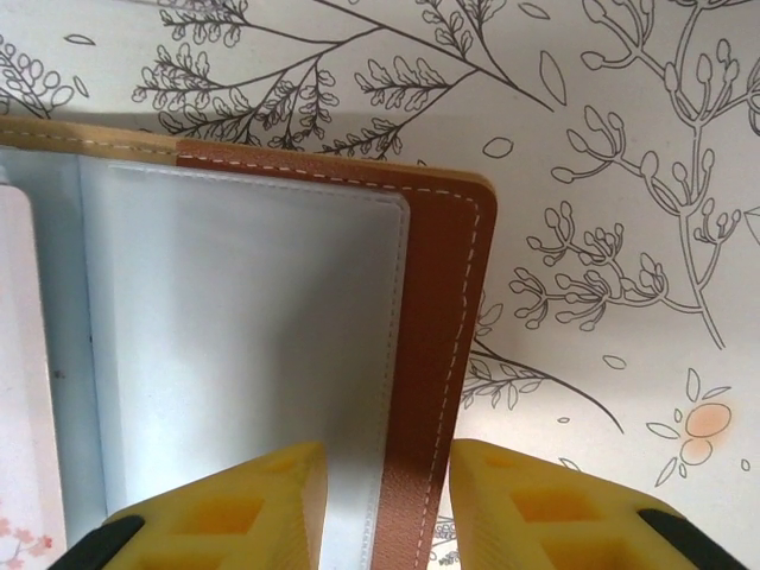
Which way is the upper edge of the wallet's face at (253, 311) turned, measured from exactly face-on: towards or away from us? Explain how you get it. Normal (right, down, forward): (-0.06, 0.34, -0.94)
Result: Towards.
